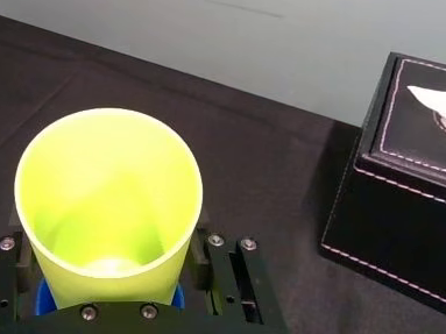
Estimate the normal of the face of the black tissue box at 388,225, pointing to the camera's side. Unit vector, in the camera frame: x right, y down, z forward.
x=-0.39, y=0.64, z=-0.67

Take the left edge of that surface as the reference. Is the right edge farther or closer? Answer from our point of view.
Closer

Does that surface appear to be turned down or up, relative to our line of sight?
Down

